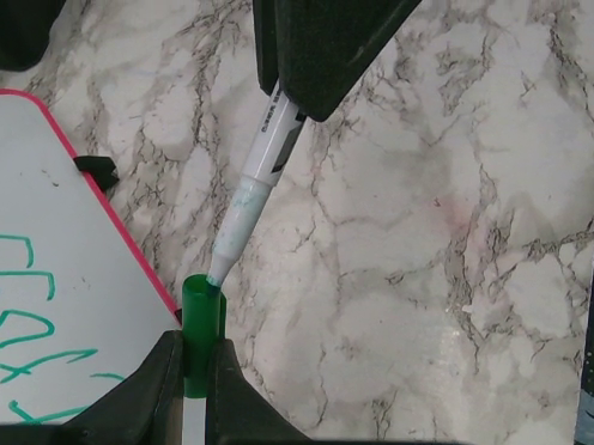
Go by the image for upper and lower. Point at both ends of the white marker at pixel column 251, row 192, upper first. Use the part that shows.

column 296, row 90 and column 211, row 286

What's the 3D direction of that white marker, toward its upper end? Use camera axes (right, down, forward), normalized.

(0.42, -0.90, -0.14)

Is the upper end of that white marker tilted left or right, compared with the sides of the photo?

right

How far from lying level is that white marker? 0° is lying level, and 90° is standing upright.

34 degrees

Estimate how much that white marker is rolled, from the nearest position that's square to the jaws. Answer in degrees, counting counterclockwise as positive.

-25

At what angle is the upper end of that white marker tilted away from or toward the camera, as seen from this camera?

toward by 7 degrees

